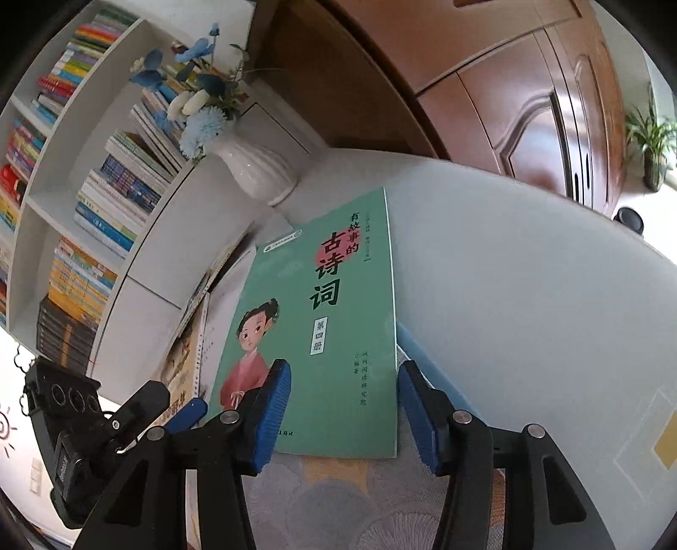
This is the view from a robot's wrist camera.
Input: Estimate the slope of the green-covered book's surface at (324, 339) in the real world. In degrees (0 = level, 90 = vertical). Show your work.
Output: Normal (right, down, forward): [-0.54, -0.59, -0.60]
Up: [-0.59, -0.56, -0.58]
Result: 3°
